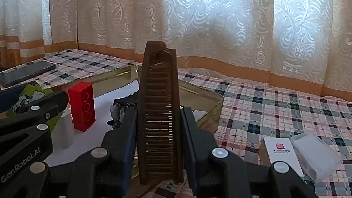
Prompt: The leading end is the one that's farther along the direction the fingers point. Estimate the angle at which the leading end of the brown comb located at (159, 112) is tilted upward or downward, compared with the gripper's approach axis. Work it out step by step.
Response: Ends: upper (157, 40); lower (160, 184)
Axis, lower to upper (right, down, forward): x=-0.06, y=-0.89, z=0.45
Fingers: x=-0.09, y=-0.43, z=0.90
Result: Upward by 37°.

